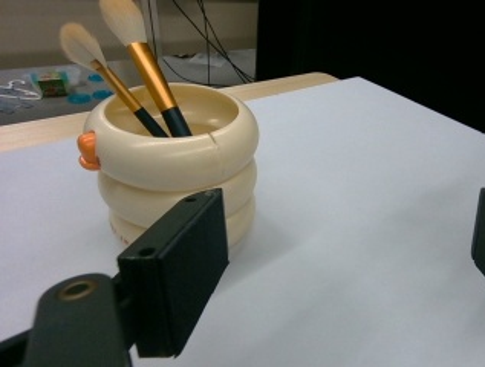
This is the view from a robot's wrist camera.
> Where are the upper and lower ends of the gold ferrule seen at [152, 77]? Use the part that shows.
[134, 42] and [169, 109]
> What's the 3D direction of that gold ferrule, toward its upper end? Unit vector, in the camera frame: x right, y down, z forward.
(-0.43, -0.89, -0.18)
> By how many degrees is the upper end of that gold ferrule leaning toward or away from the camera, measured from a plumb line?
away by 31°
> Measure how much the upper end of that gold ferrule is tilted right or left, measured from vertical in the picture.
left by 28°
